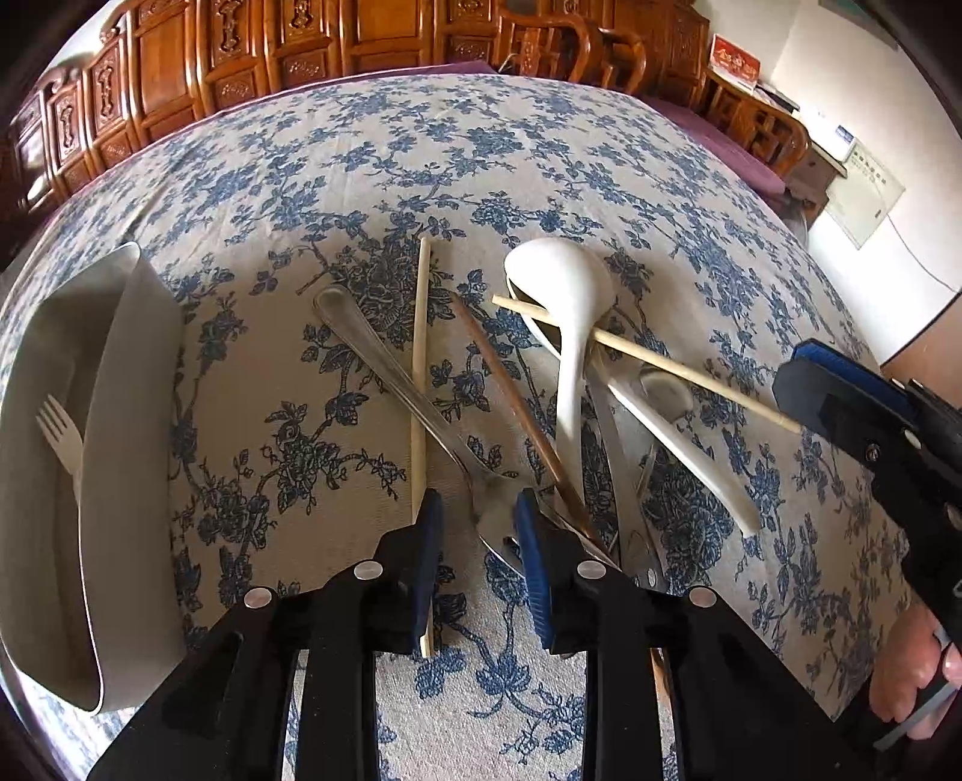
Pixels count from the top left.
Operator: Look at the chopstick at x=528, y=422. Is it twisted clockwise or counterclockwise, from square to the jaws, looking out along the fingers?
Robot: CCW
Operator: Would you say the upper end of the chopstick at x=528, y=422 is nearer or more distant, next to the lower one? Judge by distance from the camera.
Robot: more distant
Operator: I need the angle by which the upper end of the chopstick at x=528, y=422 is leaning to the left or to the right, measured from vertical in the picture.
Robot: 30° left
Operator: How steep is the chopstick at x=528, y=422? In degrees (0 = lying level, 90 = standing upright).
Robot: 2°
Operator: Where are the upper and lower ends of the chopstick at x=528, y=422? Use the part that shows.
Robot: x=452, y=293 and x=600, y=552
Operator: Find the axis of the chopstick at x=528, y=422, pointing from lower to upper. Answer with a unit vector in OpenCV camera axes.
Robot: x=-0.43, y=-0.80, z=0.41
